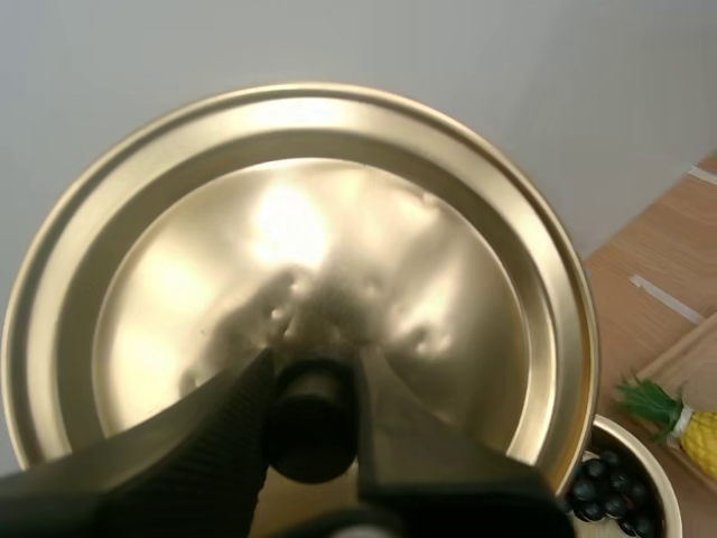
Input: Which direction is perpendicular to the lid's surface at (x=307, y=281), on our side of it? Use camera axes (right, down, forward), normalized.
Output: (0.04, 0.11, -0.99)
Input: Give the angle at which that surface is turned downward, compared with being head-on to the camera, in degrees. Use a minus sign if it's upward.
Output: 8
